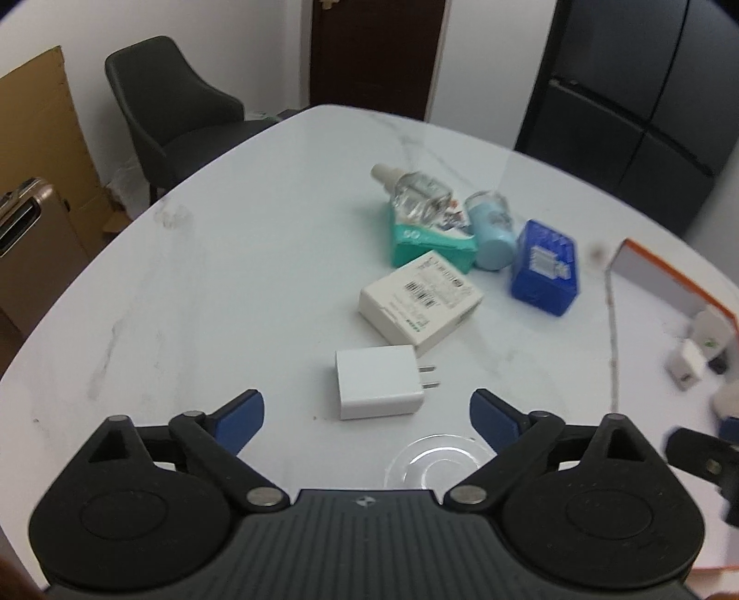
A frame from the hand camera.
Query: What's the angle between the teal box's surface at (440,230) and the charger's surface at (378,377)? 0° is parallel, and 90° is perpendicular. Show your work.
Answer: Normal (right, down, forward): [0.10, -0.62, -0.78]
Other normal: [0.09, -0.64, -0.77]
Result: 1 degree
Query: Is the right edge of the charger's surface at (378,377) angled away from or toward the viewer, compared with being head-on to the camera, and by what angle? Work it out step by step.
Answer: Normal (right, down, forward): [0.09, -0.64, -0.77]
Result: 7 degrees away from the viewer
